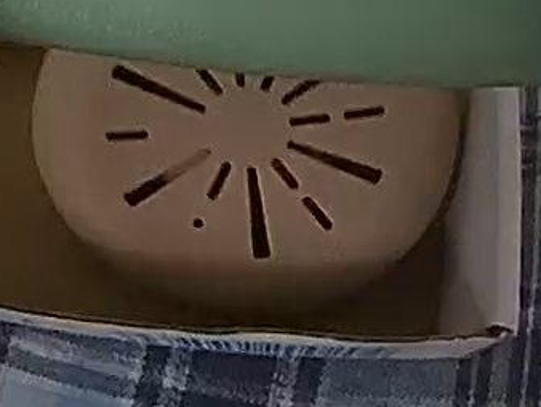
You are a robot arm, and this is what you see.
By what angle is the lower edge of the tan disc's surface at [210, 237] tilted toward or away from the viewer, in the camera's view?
5 degrees away

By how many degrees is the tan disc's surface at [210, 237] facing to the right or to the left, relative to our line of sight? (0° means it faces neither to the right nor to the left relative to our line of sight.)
3 degrees left

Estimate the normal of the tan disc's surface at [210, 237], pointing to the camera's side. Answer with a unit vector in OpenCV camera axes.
[0.01, 0.05, -1.00]

